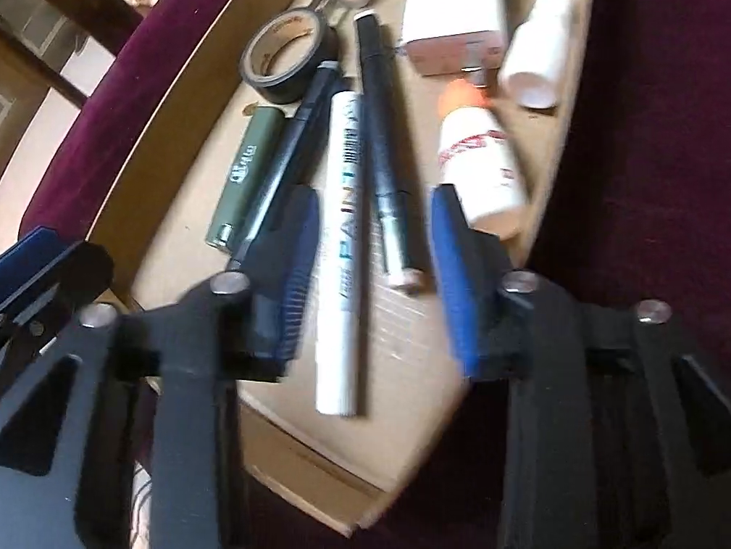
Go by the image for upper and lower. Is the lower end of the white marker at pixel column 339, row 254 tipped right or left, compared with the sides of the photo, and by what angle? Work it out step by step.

Ends: lower column 336, row 415; upper column 346, row 90
Result: 2° left

